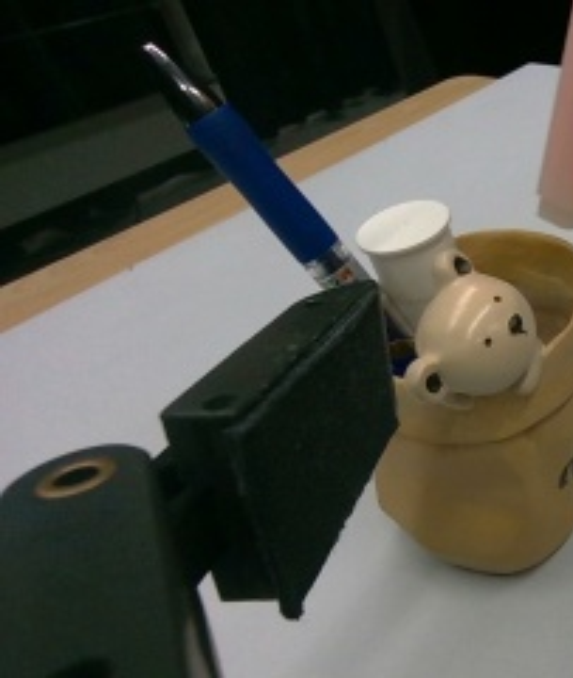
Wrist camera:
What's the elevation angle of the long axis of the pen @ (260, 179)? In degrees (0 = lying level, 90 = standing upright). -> 69°
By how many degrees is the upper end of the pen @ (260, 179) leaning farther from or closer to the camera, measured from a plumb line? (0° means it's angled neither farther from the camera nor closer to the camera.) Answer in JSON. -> {"direction": "farther", "degrees": 14}
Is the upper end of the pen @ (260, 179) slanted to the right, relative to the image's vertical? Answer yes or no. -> No
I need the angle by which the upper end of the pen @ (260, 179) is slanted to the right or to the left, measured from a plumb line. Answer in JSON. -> {"direction": "left", "degrees": 17}
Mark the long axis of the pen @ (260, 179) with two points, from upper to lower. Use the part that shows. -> (146, 44) and (352, 290)
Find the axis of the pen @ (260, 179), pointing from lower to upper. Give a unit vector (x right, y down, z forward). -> (-0.62, -0.72, -0.31)
